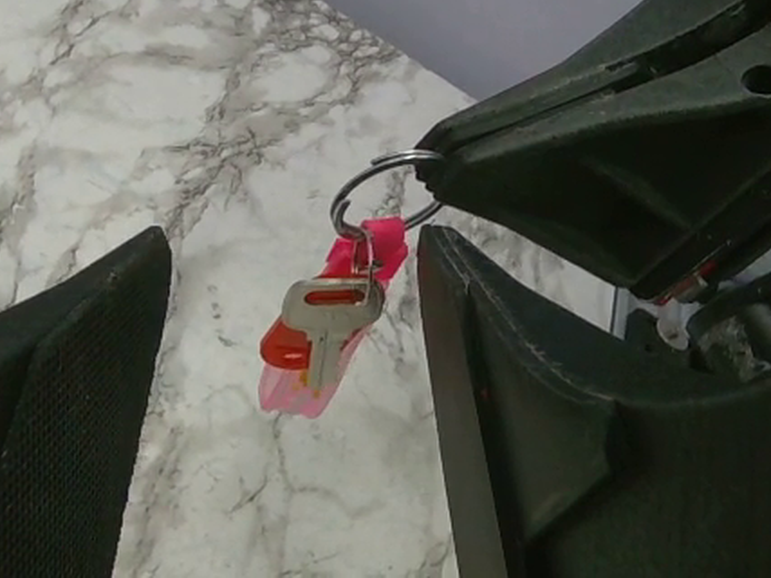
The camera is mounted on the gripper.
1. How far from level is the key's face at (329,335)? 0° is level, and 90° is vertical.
88 degrees
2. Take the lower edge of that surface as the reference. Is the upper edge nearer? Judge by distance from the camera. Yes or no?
yes
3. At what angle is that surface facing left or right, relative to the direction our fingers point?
3 degrees left
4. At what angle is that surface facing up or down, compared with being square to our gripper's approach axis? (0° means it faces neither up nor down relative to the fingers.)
5 degrees up
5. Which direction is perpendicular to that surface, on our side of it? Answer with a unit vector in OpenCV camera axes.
[0.01, 0.83, -0.56]
